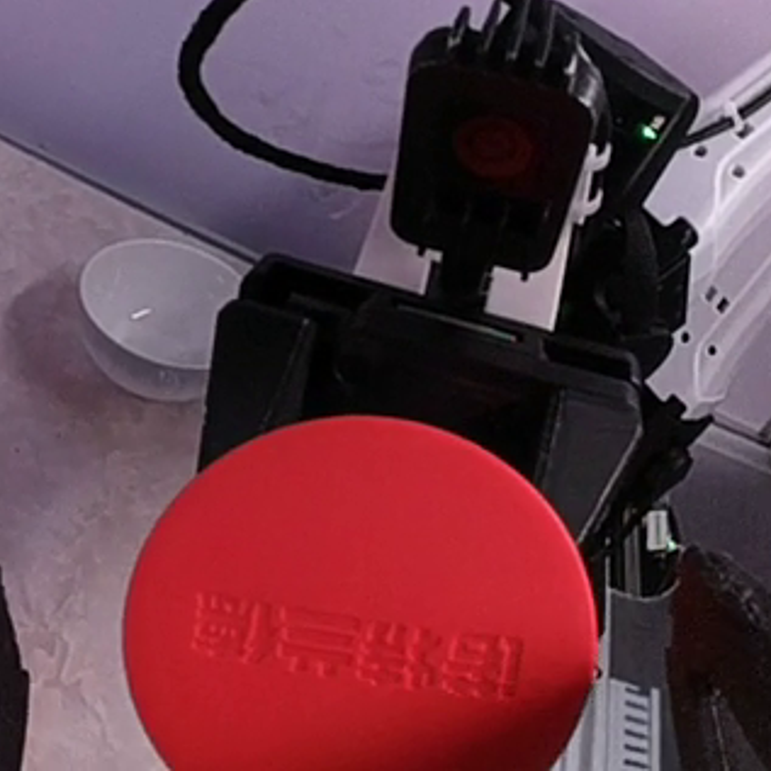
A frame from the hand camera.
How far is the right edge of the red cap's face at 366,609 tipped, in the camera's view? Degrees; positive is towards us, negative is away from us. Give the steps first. Normal (right, down, forward): x=-0.05, y=-0.05, z=-1.00
Result: 4
